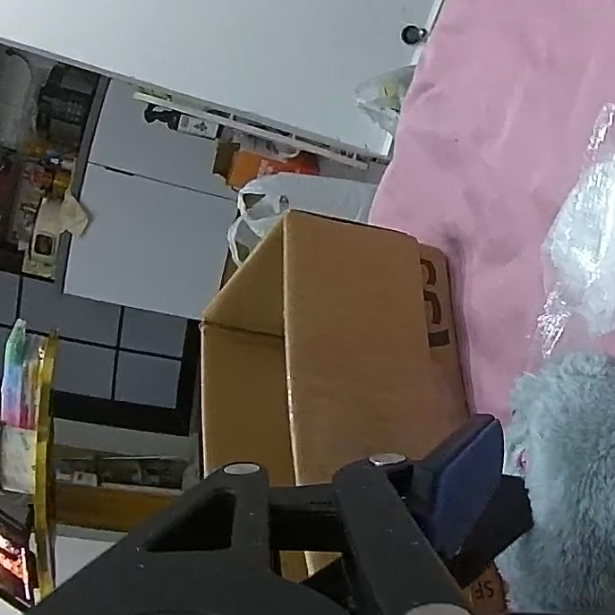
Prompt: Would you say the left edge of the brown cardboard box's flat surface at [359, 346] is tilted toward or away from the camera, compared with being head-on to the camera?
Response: Toward the camera

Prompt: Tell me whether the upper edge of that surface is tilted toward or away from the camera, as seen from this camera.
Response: Away from the camera

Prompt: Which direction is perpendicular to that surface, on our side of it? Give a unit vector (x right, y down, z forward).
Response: (0.34, -0.38, -0.86)

